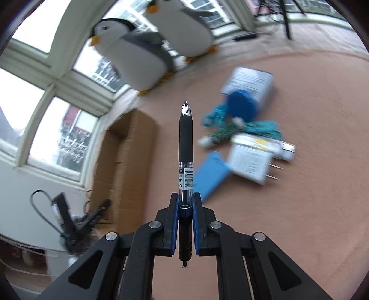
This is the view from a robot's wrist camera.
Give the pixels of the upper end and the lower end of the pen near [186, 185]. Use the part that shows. [186, 101] and [185, 268]
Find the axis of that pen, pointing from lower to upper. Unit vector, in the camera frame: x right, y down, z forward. x=0.01, y=-0.98, z=0.18
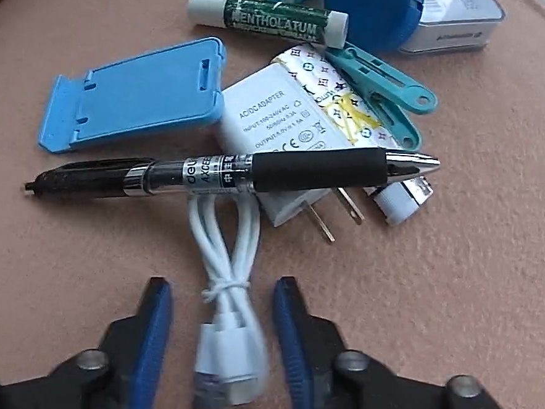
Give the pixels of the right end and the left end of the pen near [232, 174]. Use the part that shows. [439, 166] and [24, 184]
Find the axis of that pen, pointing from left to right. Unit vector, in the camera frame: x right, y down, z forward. x=0.99, y=-0.02, z=-0.16
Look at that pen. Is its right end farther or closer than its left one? closer
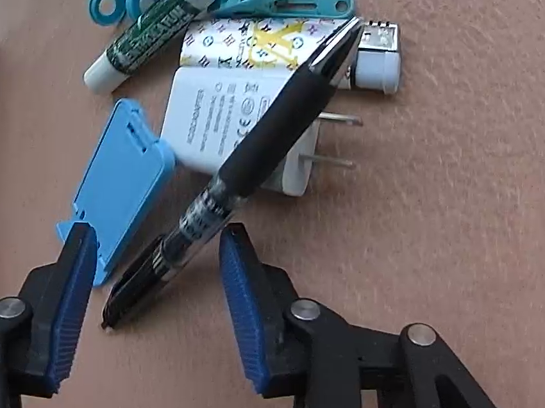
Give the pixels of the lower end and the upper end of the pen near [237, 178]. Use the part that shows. [99, 324] and [362, 21]
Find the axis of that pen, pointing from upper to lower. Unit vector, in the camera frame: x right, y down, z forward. x=-0.63, y=0.65, z=0.44
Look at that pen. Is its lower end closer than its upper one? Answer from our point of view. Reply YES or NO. NO
